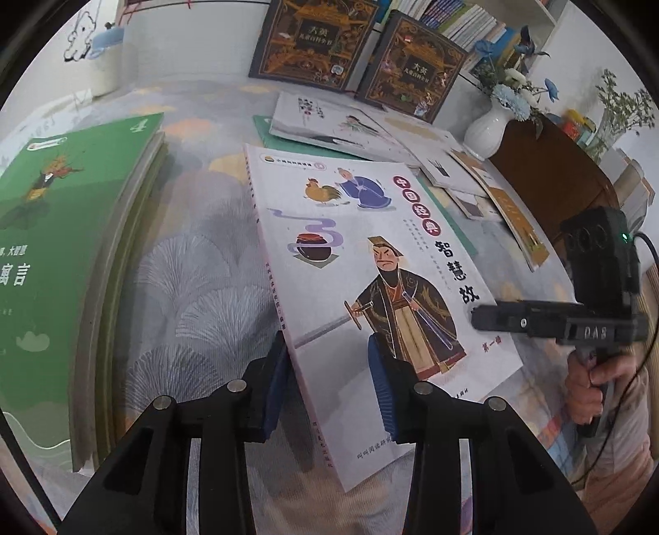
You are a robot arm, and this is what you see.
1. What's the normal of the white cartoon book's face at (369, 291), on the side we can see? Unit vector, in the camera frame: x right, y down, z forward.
(0.32, -0.52, -0.79)
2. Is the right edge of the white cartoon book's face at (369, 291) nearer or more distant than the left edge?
More distant
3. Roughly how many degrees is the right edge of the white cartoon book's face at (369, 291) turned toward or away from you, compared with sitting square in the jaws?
17 deg away from me
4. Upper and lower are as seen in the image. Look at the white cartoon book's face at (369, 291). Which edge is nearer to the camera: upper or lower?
The lower edge
